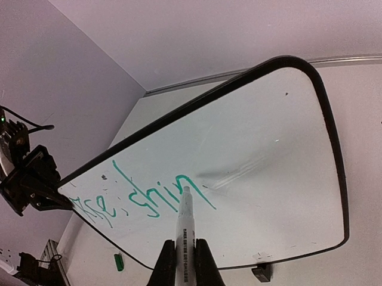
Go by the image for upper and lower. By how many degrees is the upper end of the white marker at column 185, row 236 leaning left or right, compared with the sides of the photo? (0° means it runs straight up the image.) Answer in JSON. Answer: {"direction": "right", "degrees": 1}
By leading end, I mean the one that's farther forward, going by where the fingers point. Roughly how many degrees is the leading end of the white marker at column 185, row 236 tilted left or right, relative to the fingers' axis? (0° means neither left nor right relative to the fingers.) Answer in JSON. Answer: {"direction": "right", "degrees": 1}
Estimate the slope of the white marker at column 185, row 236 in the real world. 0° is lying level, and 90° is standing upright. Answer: 26°
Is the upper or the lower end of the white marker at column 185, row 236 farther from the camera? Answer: upper
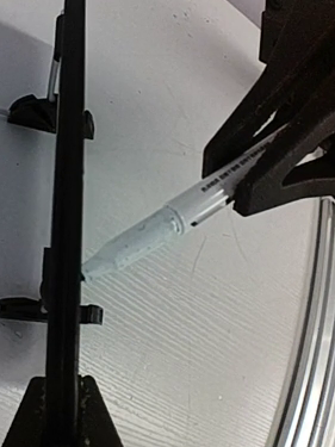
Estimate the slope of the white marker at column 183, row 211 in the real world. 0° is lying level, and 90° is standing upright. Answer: 24°
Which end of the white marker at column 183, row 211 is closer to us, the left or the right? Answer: left
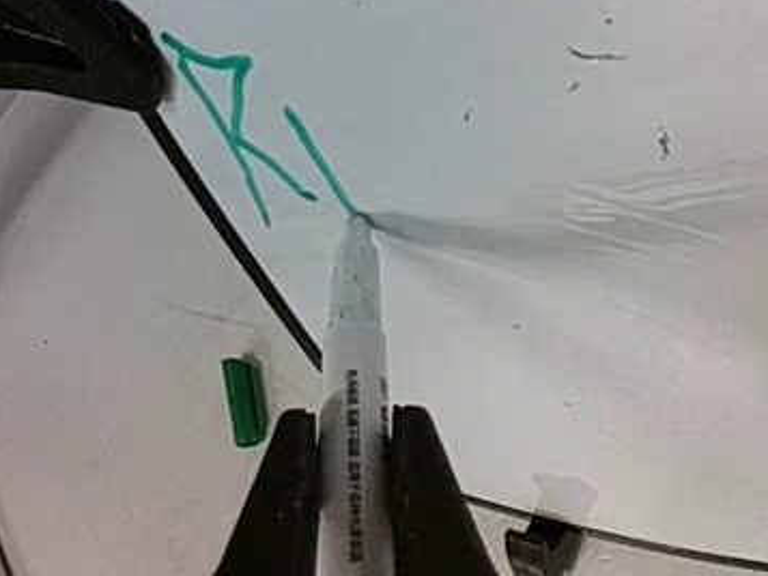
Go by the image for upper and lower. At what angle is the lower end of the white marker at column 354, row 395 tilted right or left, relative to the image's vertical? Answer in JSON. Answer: {"direction": "none", "degrees": 0}
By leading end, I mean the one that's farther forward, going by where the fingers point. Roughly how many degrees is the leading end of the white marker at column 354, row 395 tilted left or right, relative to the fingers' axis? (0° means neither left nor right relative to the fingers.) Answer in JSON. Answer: {"direction": "none", "degrees": 0}
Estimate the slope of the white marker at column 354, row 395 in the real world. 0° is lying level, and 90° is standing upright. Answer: 25°
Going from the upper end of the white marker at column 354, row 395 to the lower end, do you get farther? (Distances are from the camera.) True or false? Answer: false
